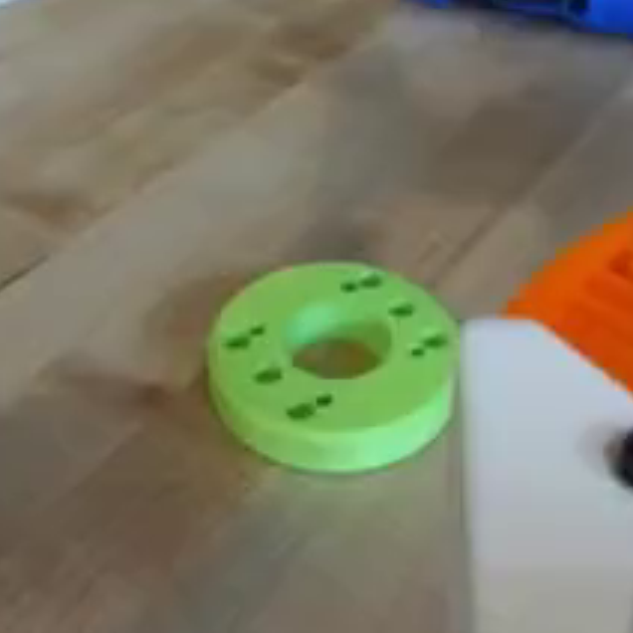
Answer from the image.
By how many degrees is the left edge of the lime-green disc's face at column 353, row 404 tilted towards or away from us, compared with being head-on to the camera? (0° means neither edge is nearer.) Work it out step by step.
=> Normal (right, down, forward): (-0.02, -0.72, -0.69)
Result: 0°
